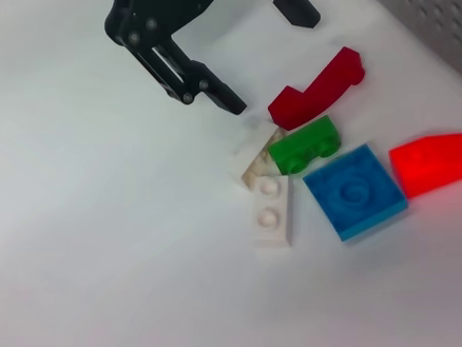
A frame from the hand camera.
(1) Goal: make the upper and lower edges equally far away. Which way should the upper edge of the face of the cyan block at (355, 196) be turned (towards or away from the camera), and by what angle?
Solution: turn it 23° towards the camera
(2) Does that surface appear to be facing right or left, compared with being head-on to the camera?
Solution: left
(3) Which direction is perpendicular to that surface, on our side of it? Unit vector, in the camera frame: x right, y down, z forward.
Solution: x=-0.29, y=-0.41, z=-0.86
